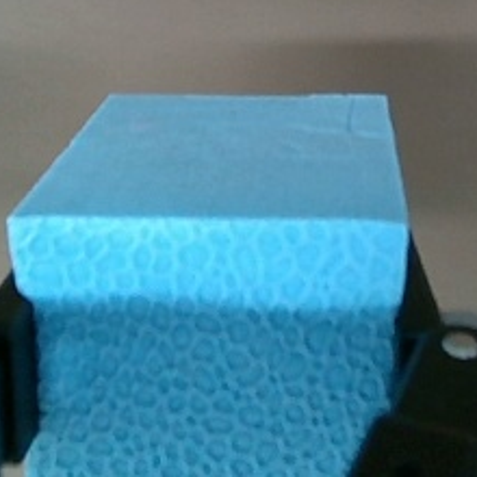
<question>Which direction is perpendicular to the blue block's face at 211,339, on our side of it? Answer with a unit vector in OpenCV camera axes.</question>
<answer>(-0.08, 0.43, -0.90)</answer>
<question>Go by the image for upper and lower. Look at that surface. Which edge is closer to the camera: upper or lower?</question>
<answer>the upper edge</answer>
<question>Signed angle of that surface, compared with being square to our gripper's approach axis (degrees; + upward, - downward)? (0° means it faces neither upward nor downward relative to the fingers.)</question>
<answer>-1</answer>
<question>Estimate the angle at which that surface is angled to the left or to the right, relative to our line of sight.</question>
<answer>to the left by 7°</answer>
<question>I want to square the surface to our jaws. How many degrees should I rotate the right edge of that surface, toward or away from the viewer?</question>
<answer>turn it away from the viewer by 2°</answer>
